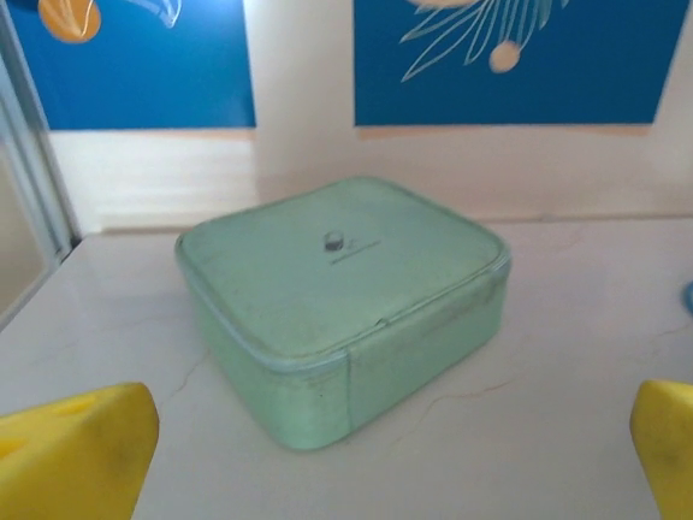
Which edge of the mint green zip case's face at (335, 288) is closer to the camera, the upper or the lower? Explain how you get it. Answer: Normal (right, down, forward): x=-0.01, y=-0.83, z=-0.56
Result: the lower edge
